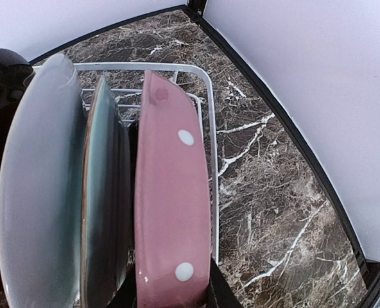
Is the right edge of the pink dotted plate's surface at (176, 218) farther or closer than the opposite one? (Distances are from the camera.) farther
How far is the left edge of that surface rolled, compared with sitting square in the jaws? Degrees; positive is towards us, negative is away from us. 23
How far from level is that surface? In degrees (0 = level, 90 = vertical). 16°
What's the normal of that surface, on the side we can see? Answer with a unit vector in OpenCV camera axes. x=0.44, y=-0.36, z=-0.82
